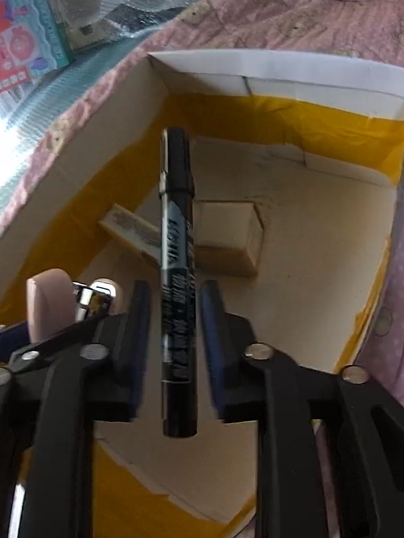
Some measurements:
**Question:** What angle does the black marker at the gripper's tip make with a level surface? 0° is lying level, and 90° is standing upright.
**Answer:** 12 degrees

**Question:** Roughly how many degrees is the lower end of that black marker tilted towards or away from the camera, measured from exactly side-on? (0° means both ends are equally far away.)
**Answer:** Towards by 11 degrees

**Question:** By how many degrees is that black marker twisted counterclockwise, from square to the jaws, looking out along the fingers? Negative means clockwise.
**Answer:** 2

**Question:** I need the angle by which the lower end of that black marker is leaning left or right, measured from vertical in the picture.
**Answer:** Right by 1 degree

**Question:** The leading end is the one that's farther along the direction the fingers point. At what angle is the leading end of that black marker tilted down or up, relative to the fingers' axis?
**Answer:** Up by 53 degrees

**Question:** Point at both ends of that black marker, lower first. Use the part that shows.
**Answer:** (181, 438) and (173, 128)

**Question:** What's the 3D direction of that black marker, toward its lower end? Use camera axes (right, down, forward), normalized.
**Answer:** [0.05, 0.98, -0.20]

